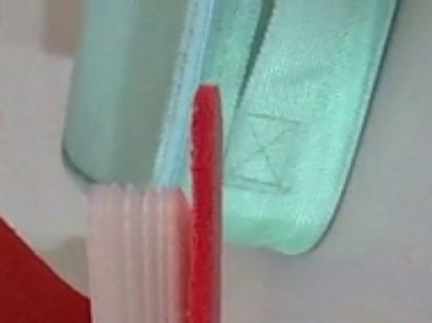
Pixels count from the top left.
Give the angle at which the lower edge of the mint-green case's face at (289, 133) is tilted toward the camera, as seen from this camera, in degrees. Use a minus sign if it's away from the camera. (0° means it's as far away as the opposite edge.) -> -22
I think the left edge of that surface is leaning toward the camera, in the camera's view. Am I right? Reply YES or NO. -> YES
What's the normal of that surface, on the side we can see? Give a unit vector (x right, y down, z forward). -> [0.33, 0.37, -0.87]
